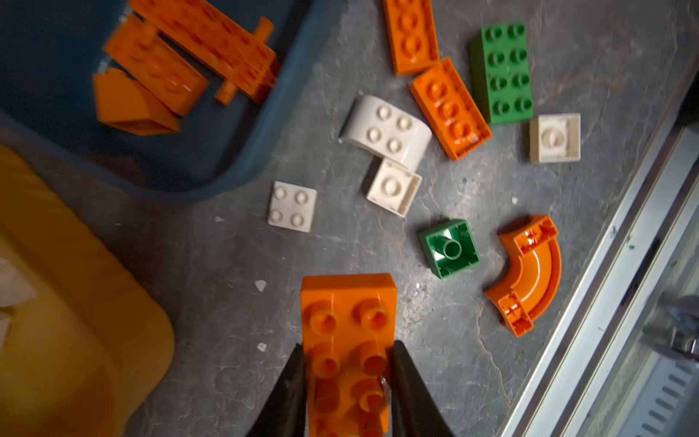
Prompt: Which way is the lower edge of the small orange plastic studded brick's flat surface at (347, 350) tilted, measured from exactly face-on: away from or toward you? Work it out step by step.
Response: Normal (right, down, forward): (0.07, 0.20, -0.98)
Result: away from me

